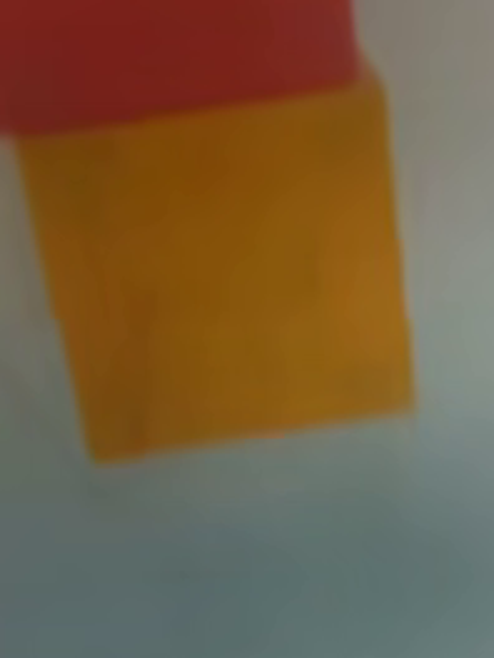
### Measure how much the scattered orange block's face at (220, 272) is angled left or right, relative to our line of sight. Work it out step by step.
Normal (right, down, forward): (0.06, 0.45, -0.89)
Result: 3 degrees right

